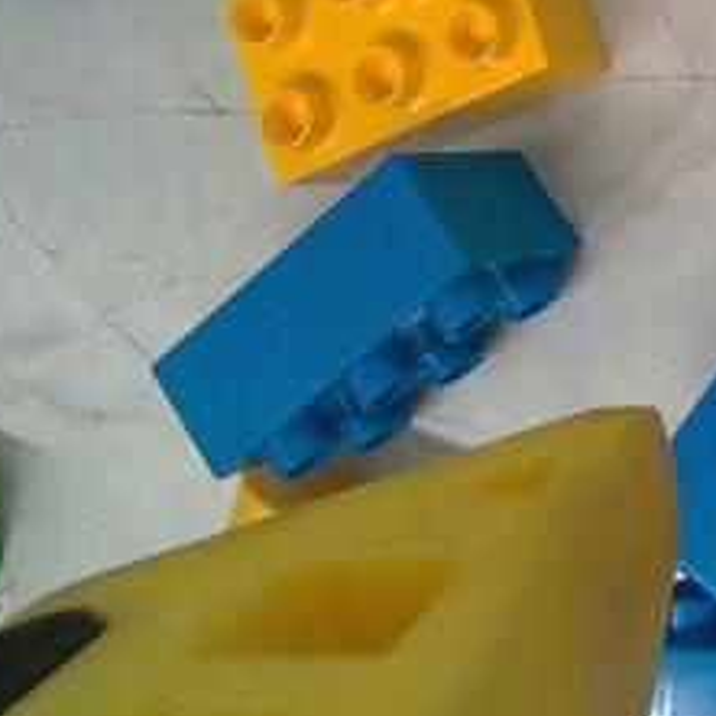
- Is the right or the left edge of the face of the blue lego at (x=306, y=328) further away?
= Left
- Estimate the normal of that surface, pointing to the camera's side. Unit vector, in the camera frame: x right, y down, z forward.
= [-0.60, 0.12, -0.79]
